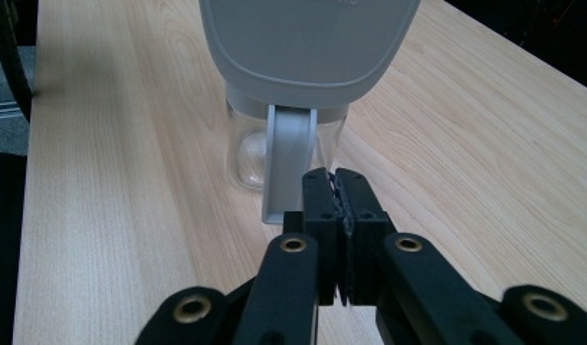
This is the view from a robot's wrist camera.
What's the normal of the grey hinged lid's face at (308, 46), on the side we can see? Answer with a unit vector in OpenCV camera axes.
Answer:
x=0.02, y=0.72, z=-0.70
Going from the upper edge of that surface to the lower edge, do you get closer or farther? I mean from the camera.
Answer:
Farther
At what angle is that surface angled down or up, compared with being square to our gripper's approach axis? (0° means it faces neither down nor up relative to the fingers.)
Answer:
Down by 28°
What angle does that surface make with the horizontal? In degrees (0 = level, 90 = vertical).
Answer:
86°
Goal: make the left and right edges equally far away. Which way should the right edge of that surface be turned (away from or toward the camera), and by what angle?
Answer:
Turn it toward the camera by 3°
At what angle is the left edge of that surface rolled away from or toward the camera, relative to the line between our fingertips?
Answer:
Toward by 3°
